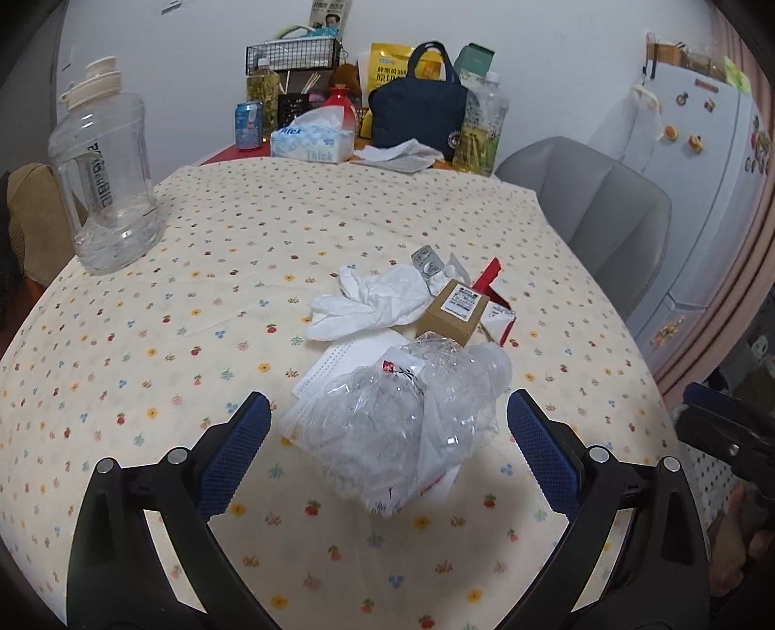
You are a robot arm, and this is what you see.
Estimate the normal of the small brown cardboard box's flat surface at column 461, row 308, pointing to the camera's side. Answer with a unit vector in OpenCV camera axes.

x=0.15, y=-0.68, z=-0.72

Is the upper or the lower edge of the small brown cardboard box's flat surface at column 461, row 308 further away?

Upper.

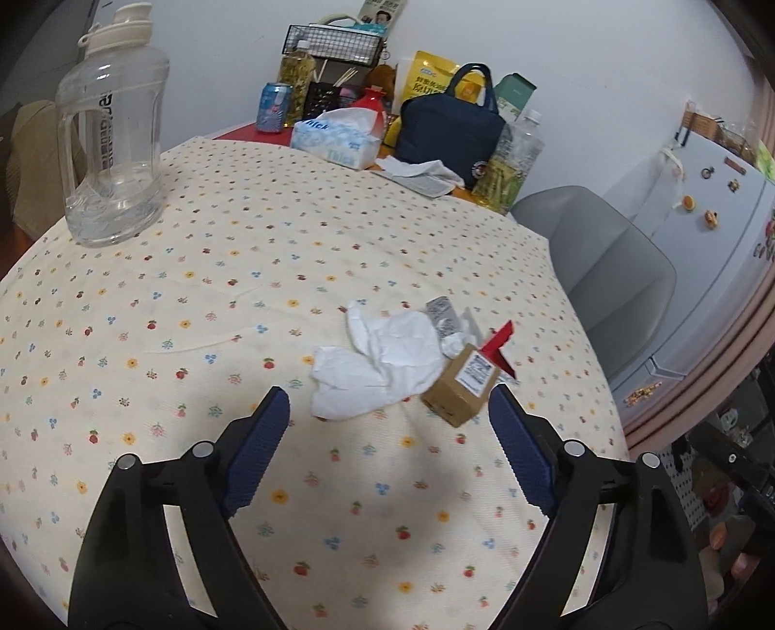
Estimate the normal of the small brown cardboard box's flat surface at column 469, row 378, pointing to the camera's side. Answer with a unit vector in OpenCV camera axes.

x=0.35, y=-0.64, z=-0.69

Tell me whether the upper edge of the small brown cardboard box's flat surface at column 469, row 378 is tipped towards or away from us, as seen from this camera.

Away.

